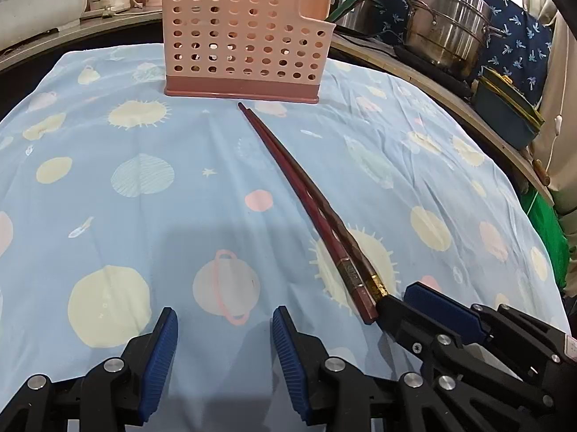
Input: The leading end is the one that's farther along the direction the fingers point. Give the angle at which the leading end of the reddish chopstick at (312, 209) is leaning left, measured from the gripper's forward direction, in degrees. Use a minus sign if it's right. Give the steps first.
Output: Ends: upper (239, 102); lower (373, 323)
Axis, lower to upper (right, down, forward): (-0.39, -0.73, 0.57)
Fingers: (-0.24, -0.17, 0.96)
Result: 18
